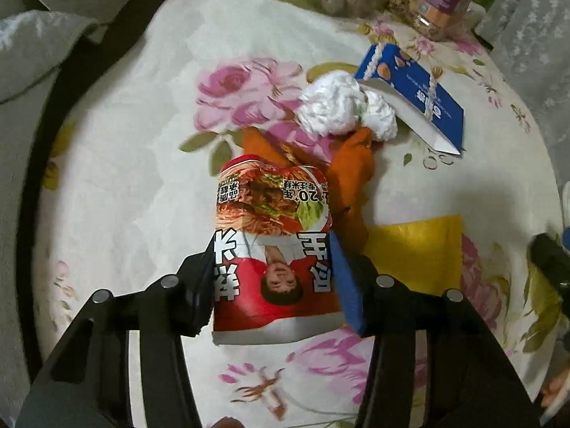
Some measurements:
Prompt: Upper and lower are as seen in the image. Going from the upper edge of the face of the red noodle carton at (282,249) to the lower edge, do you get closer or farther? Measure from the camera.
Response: closer

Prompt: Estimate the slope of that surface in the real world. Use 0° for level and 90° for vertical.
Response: 27°

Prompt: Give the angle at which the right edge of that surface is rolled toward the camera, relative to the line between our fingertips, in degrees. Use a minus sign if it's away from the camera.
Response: -21

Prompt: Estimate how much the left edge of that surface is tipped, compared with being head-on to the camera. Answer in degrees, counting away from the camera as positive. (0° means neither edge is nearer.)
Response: -24

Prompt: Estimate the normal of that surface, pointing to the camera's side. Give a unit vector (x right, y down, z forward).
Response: (0.39, -0.43, -0.82)

